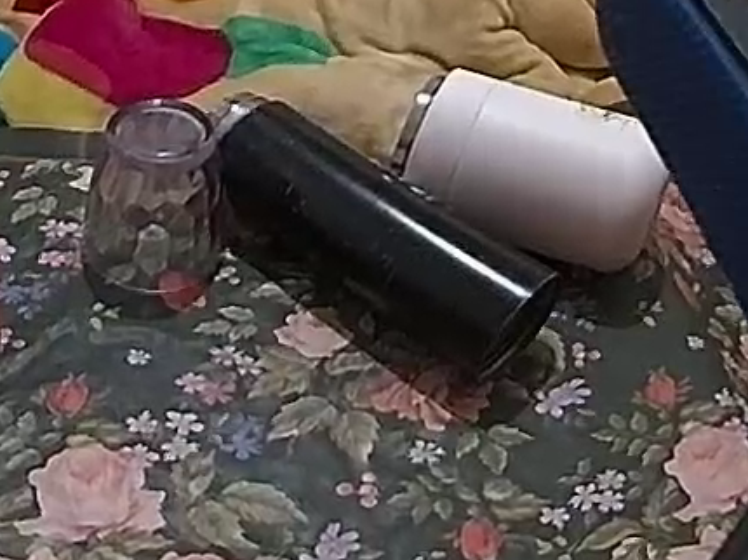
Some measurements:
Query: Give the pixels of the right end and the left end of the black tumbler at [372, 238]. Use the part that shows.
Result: [525, 347] and [222, 121]
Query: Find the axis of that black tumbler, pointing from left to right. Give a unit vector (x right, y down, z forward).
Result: x=0.71, y=0.59, z=-0.37
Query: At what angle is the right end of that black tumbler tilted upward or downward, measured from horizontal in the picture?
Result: 37° down.
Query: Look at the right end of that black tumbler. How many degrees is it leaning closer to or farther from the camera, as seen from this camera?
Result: 24° closer.
